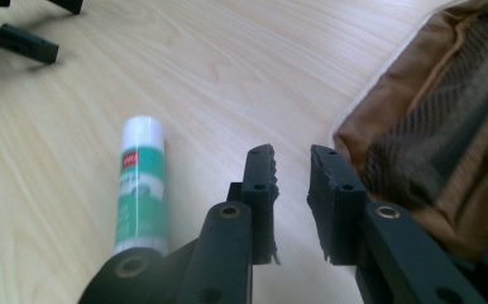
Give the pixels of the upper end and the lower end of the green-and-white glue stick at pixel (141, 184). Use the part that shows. (143, 115) and (139, 256)
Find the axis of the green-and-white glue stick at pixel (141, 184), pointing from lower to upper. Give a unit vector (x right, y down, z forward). (-0.19, -0.79, 0.59)
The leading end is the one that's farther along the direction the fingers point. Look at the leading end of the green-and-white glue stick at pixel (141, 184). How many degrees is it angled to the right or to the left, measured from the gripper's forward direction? To the left by 17°.
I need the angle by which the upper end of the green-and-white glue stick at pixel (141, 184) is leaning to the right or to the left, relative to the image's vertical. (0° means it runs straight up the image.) To the right by 2°.
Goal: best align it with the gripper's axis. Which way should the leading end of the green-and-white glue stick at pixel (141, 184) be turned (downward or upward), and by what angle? Turn it downward by 36°.
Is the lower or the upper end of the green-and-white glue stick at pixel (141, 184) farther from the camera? The upper end.
